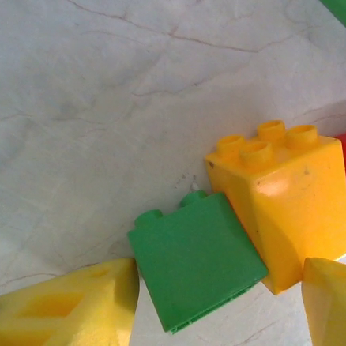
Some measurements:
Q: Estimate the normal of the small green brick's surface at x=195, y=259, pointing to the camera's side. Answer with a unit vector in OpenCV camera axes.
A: x=-0.09, y=-0.41, z=-0.91
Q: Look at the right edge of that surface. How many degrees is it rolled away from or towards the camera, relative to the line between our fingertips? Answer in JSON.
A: {"direction": "away", "degrees": 2}
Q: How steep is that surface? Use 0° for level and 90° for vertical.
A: 43°
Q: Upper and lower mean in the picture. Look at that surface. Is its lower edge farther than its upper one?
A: nope
